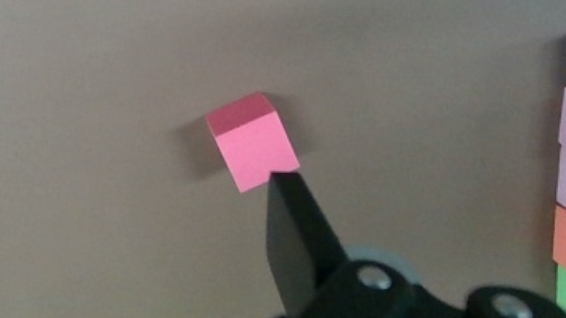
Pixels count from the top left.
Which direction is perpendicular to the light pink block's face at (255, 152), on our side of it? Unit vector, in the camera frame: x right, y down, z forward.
[0.26, 0.39, -0.88]

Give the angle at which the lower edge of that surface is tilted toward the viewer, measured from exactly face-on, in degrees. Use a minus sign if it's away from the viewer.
-23

